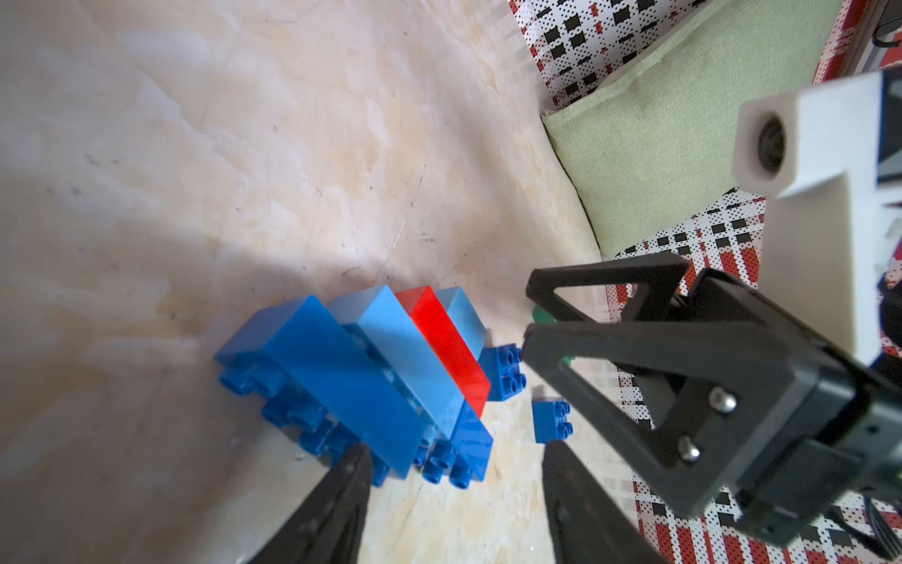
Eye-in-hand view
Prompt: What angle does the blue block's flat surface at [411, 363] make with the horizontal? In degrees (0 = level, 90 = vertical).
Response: 2 degrees

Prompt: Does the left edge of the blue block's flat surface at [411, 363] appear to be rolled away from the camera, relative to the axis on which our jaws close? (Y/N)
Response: N

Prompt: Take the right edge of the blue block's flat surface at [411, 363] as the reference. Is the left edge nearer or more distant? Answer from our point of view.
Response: Nearer

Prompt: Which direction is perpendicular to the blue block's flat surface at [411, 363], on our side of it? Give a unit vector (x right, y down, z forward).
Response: (0.79, -0.17, -0.59)

